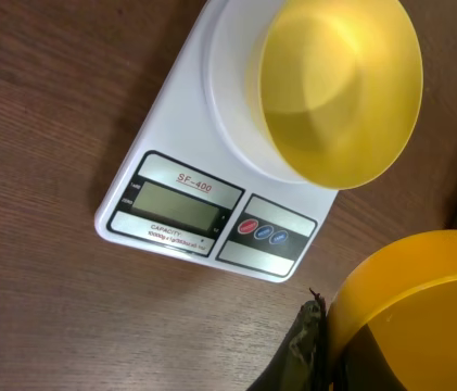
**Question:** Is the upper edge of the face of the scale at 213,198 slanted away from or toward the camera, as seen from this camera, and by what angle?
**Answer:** 21 degrees toward

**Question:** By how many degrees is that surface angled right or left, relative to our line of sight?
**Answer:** 17 degrees right

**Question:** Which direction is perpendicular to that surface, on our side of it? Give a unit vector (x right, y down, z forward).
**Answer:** [0.31, 0.34, -0.89]

